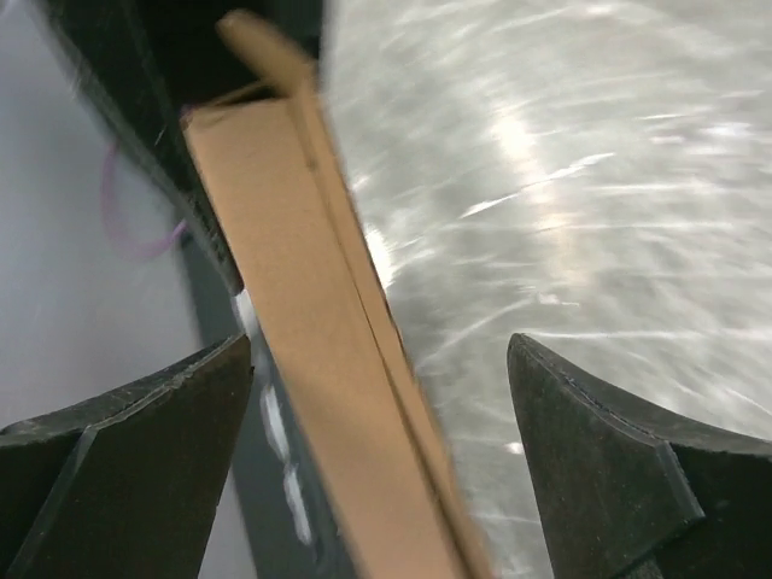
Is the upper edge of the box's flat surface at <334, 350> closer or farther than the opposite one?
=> Closer.
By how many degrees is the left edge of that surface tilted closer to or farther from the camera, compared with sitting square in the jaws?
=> 6 degrees closer.
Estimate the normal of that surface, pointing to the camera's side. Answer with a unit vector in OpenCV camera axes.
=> [0.07, 0.11, -0.99]
